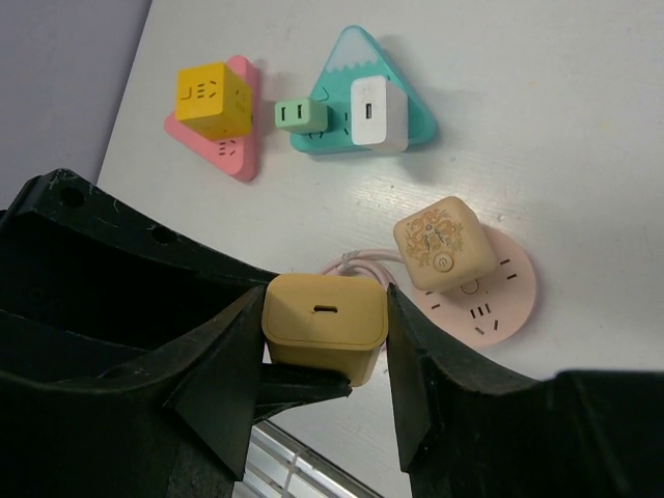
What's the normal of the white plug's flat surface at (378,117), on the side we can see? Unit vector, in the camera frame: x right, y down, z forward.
(-0.48, 0.08, -0.87)
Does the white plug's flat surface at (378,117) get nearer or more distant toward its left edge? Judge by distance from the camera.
more distant
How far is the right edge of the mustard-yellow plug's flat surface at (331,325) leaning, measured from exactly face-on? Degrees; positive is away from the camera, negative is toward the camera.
2
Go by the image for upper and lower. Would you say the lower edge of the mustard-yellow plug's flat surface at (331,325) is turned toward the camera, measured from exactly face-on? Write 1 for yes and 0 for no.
1
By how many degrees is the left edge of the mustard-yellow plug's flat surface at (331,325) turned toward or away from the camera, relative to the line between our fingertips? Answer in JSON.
{"direction": "toward", "degrees": 4}
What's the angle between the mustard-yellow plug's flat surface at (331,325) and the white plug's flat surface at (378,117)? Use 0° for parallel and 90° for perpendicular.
49 degrees
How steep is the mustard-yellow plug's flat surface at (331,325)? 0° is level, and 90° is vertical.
41 degrees
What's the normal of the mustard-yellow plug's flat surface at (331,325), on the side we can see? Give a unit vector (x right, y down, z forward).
(0.04, -0.55, -0.83)
